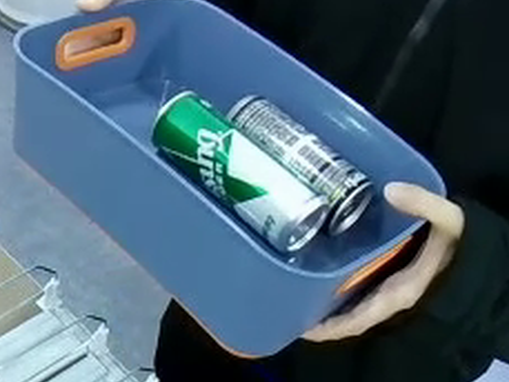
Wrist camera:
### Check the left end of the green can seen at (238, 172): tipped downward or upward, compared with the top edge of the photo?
up

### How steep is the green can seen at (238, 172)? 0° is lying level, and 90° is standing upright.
1°

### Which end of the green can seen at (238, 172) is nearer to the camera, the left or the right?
right

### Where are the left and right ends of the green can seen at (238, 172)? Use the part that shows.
(158, 111) and (315, 235)

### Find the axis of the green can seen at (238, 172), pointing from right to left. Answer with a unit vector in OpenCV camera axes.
(-0.73, -0.59, 0.34)

